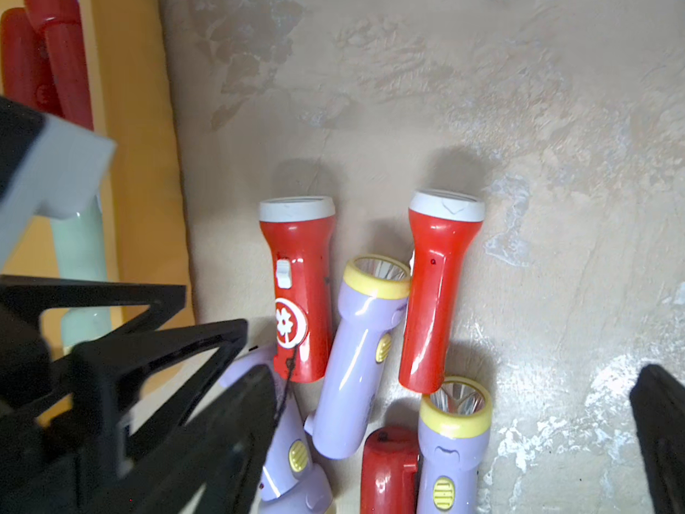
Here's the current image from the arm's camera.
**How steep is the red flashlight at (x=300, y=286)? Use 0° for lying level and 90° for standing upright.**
11 degrees

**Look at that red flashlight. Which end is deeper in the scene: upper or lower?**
Lower

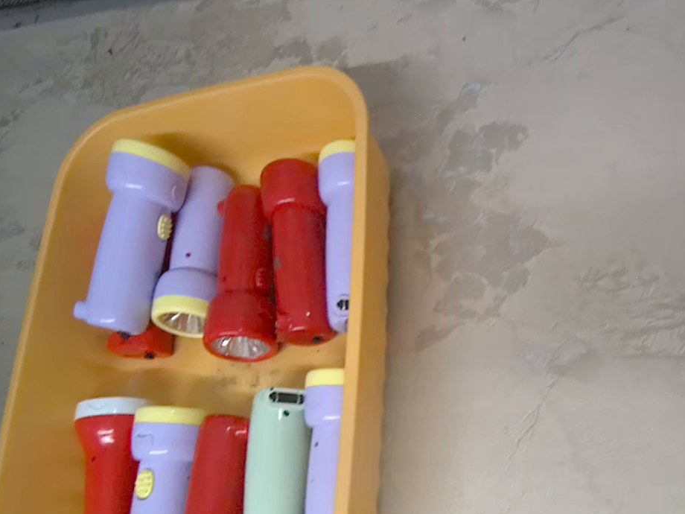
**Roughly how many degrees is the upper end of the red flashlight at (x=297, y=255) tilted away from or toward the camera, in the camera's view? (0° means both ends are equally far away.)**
26 degrees away

